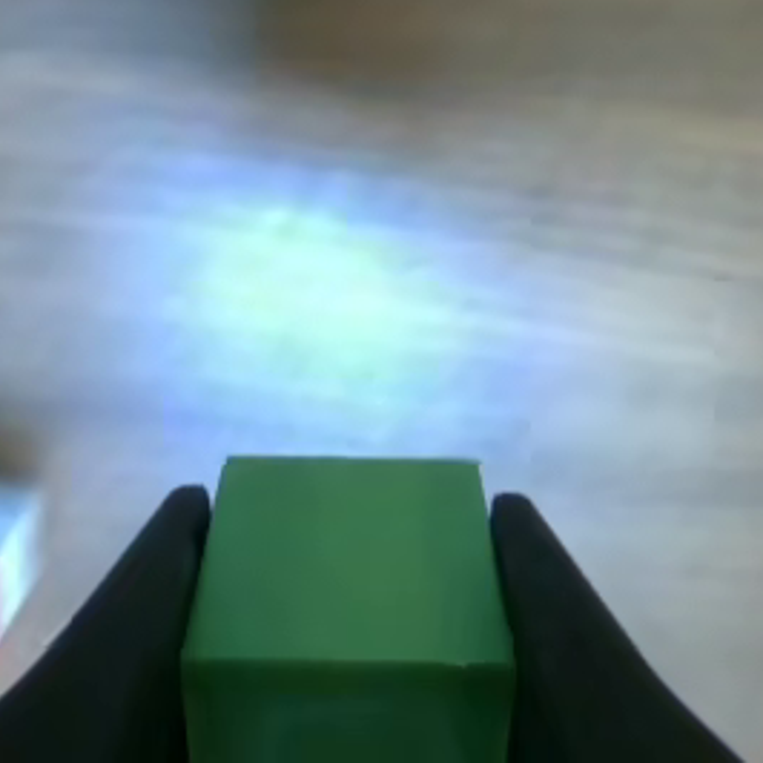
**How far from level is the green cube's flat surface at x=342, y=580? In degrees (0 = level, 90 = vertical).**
75 deg

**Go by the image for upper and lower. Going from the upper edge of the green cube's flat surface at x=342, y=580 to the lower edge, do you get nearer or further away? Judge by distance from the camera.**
nearer

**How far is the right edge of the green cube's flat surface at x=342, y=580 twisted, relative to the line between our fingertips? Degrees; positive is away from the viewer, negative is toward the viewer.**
-1

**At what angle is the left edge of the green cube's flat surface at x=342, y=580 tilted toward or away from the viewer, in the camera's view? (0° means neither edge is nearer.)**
0 deg

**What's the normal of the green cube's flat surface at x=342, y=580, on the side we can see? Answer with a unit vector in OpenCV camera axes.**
(0.03, -0.76, -0.64)

